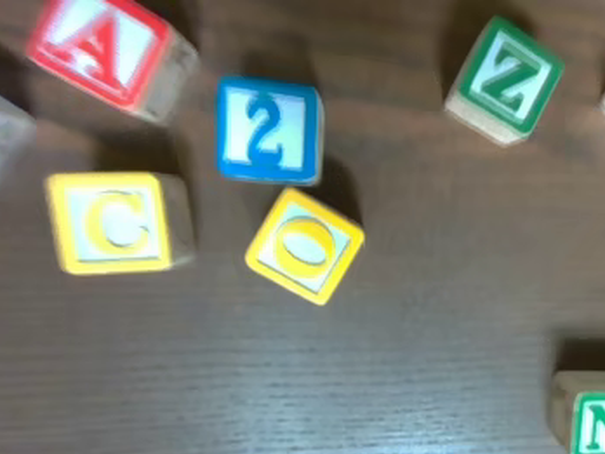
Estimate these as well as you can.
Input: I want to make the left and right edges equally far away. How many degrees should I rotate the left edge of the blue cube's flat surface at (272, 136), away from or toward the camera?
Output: Turn it 8° toward the camera.
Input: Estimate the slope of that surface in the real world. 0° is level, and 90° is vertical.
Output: 0°.
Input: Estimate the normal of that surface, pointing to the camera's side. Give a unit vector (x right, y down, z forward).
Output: (-0.09, 0.05, -0.99)
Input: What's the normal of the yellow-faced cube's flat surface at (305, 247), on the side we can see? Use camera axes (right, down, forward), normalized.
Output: (-0.09, 0.05, -0.99)
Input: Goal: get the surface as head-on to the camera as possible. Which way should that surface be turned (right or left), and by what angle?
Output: Turn it 5° right.
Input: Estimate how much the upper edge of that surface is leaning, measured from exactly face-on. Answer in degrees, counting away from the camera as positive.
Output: -5
